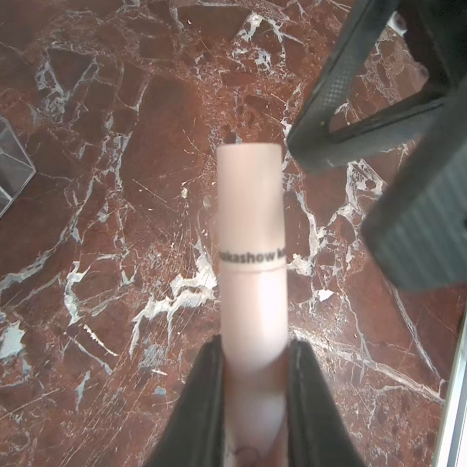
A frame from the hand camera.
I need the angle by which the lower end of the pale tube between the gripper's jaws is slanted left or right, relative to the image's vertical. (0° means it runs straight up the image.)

2° right

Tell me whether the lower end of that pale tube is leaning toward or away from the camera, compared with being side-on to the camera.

away from the camera

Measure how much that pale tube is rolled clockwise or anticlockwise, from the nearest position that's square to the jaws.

2° anticlockwise

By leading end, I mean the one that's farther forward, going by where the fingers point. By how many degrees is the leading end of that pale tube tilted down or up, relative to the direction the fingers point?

59° up

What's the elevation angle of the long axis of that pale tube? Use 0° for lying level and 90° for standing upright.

19°

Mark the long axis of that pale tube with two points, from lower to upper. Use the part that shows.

[258, 466] and [248, 143]

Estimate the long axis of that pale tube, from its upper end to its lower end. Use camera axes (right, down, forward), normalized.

(0.04, 0.99, 0.10)

